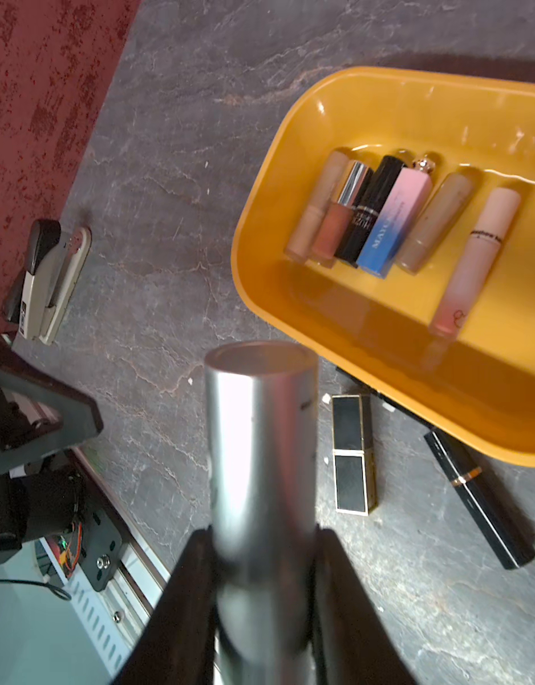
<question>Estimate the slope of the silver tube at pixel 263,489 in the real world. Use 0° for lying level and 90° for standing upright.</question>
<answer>16 deg.</answer>
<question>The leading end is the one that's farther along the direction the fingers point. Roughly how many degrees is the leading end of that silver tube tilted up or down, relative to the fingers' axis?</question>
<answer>74 deg up.</answer>
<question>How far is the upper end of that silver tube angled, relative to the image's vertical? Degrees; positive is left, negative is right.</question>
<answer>0</answer>
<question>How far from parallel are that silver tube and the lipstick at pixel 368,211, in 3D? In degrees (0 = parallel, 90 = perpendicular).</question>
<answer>27 deg.</answer>
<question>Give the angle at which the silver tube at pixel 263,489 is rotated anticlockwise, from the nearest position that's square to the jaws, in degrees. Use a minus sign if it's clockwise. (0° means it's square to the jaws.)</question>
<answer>0</answer>
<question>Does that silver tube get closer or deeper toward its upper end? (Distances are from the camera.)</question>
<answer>Closer.</answer>
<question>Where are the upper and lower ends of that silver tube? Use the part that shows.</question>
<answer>263,341 and 263,682</answer>
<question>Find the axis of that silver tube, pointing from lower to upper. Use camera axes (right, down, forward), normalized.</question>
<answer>x=0.00, y=-0.98, z=-0.20</answer>
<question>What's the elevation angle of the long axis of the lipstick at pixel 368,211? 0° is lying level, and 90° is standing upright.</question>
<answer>1 deg.</answer>
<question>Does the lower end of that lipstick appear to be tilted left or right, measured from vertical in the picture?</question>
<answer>Left.</answer>
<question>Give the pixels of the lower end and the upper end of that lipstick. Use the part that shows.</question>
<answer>343,261 and 394,156</answer>
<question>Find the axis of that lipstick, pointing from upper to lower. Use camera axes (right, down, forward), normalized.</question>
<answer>x=-0.45, y=0.88, z=0.14</answer>
